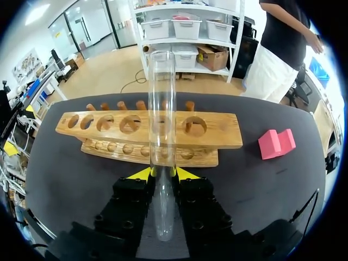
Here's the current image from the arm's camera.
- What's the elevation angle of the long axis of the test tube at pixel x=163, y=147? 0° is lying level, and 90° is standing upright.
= 27°
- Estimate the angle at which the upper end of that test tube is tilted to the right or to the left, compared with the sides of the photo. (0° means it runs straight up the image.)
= 1° left
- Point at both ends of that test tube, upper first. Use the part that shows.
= x=162, y=51 and x=165, y=241
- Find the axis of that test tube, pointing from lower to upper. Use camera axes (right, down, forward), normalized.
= [-0.02, -1.00, 0.05]
